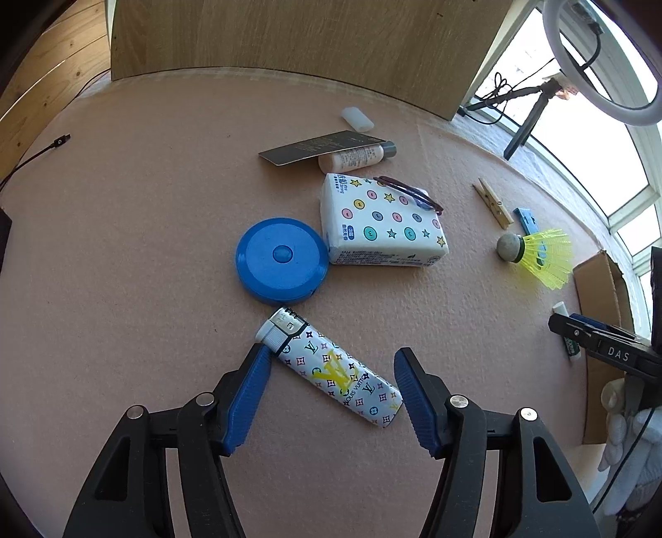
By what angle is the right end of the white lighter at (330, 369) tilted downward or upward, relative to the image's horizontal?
36 degrees down

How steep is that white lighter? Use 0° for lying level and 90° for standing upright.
0 degrees

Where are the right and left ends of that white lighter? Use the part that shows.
(396, 415) and (267, 319)

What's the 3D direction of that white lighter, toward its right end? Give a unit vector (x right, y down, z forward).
[0.79, 0.61, -0.09]

